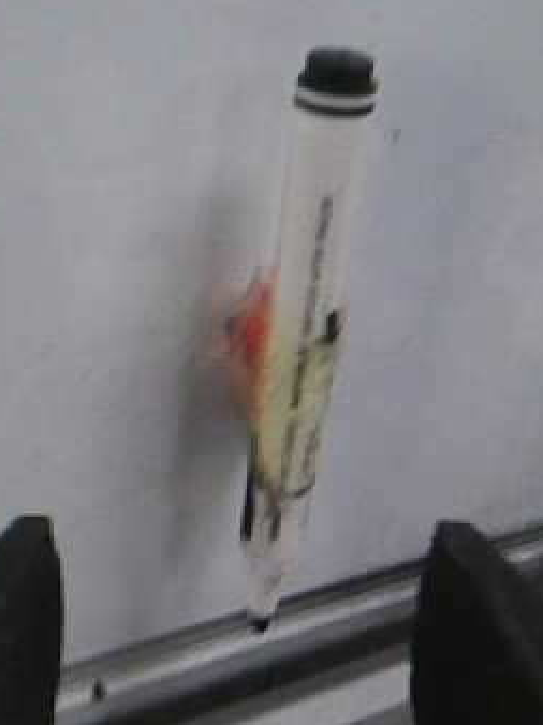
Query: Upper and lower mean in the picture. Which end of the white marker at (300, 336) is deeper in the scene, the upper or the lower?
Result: lower
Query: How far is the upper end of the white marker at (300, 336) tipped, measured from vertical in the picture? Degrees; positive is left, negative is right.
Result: -8
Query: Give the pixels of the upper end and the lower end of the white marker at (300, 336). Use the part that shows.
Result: (339, 49) and (261, 629)
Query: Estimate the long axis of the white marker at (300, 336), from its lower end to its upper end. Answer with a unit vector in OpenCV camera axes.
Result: [0.11, -0.86, -0.49]
